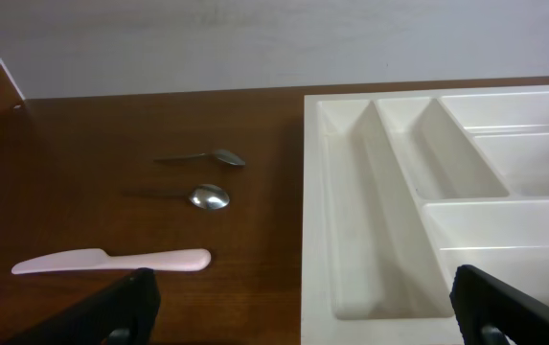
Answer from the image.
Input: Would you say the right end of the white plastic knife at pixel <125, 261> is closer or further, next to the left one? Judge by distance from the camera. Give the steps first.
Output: Ends: right <210, 261>; left <14, 261>
Axis, left to right (right, down, forward): [0.99, -0.02, -0.17]
Result: Closer
